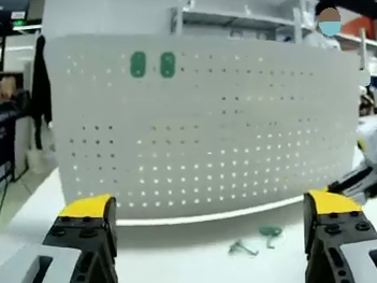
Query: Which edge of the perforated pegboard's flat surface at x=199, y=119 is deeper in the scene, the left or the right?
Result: right
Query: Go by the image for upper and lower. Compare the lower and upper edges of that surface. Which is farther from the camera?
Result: lower
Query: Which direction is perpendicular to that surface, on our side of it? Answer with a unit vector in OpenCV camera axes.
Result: (0.17, 0.25, -0.95)
